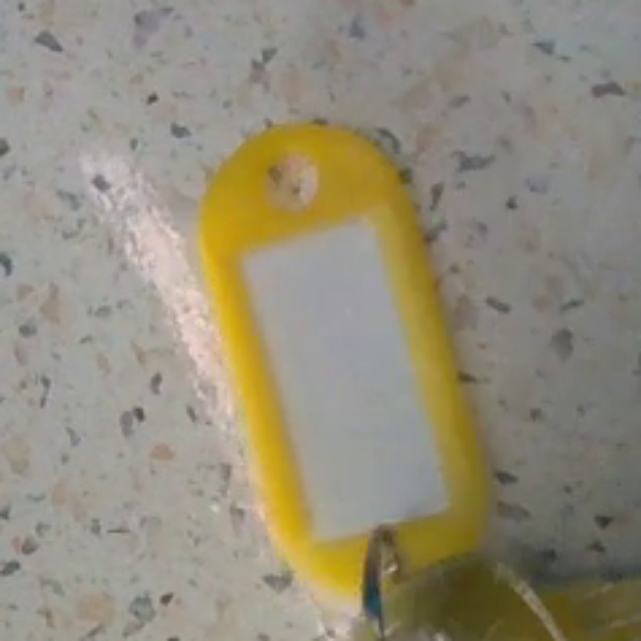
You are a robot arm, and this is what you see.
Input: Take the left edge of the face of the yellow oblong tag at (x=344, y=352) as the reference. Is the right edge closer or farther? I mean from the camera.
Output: Closer
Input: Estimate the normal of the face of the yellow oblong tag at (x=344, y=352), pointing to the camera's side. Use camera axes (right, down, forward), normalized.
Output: x=-0.38, y=0.04, z=-0.92
